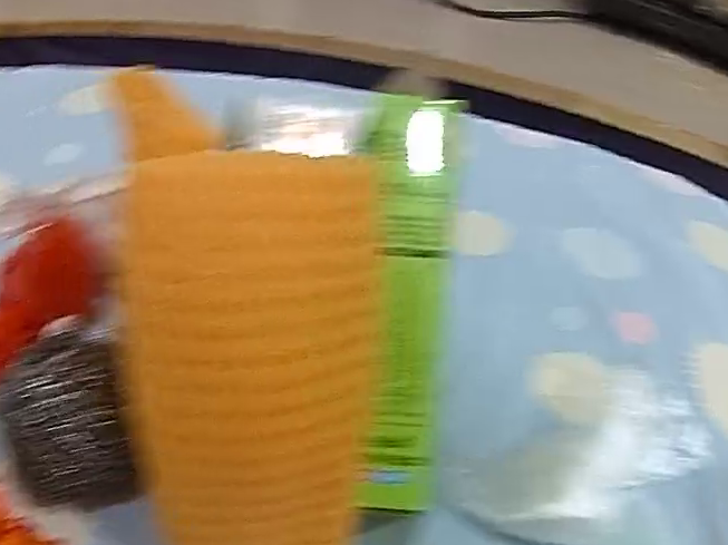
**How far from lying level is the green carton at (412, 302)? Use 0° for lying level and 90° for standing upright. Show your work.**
Ends: upper (423, 95); lower (400, 512)
Axis, lower to upper (right, down, forward): x=0.06, y=-0.96, z=0.28
Up: x=0.10, y=-0.77, z=-0.63
Result: 35°.

